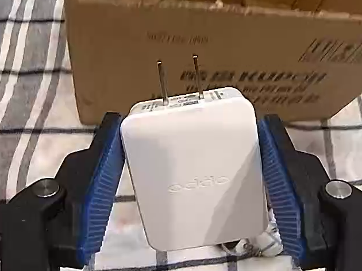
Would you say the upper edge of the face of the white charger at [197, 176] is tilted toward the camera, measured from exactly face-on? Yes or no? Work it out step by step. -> Normal (right, down, forward): [-0.02, 0.29, -0.96]
Result: yes
